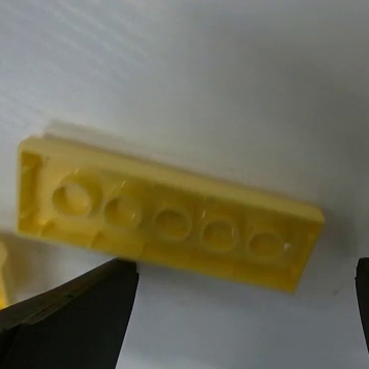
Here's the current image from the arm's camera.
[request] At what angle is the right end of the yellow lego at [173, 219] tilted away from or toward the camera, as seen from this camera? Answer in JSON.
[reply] {"direction": "toward", "degrees": 1}
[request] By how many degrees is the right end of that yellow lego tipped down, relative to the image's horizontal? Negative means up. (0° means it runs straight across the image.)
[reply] 14
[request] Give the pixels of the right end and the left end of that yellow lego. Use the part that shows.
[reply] [316, 254] and [10, 179]
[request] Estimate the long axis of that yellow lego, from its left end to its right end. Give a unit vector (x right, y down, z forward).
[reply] (0.97, 0.25, -0.01)
